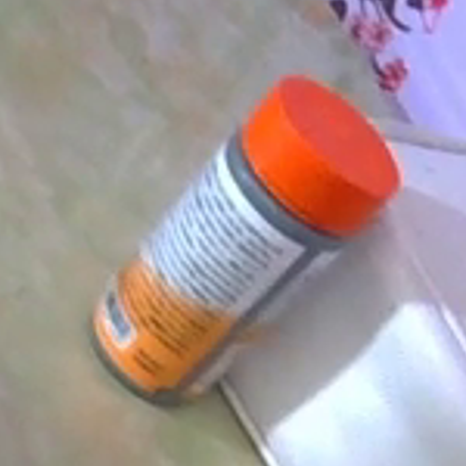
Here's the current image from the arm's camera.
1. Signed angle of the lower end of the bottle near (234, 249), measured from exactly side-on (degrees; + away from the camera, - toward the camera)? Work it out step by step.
Ends: lower (120, 379); upper (358, 107)
Axis, upper to lower (right, down, forward): x=-0.60, y=0.68, z=0.41
Result: 25
